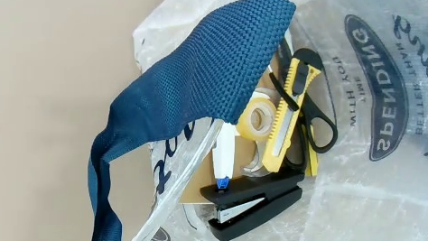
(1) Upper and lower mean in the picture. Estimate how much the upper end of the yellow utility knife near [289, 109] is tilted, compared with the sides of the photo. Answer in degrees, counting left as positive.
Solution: -19
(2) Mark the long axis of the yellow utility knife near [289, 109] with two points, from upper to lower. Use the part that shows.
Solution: [308, 49] and [267, 169]
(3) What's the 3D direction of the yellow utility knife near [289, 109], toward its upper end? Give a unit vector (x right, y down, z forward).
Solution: (0.34, -0.94, 0.03)
